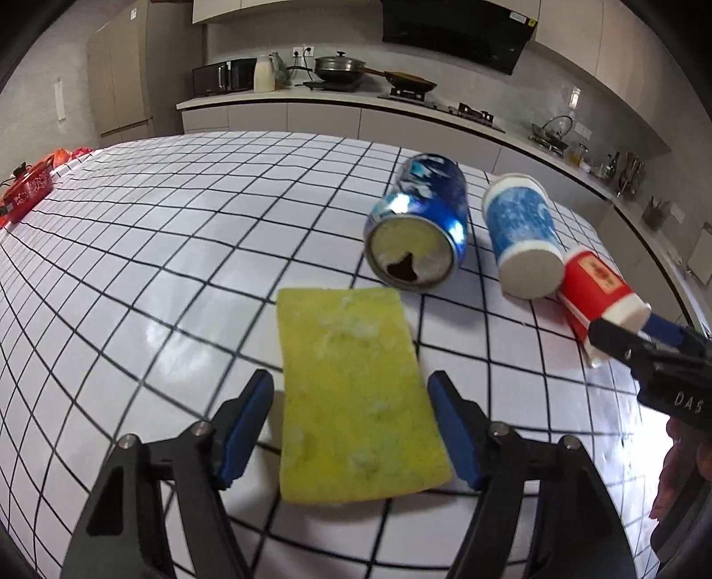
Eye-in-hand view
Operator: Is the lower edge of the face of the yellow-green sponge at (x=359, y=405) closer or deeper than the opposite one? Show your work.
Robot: Normal (right, down, forward): (0.09, -0.64, -0.76)
Result: closer
